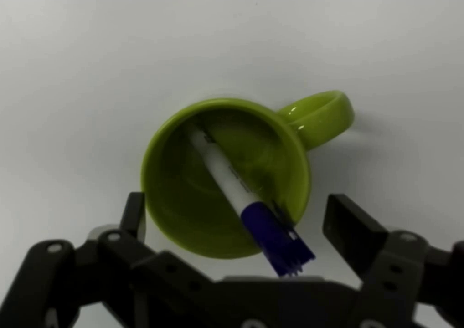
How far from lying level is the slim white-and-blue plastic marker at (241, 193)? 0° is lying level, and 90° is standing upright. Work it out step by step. Ends: lower (300, 271); upper (187, 123)
Axis, upper to lower (right, down, forward): x=0.49, y=0.62, z=-0.61
Up: x=0.02, y=0.24, z=-0.97
Result: 49 degrees.
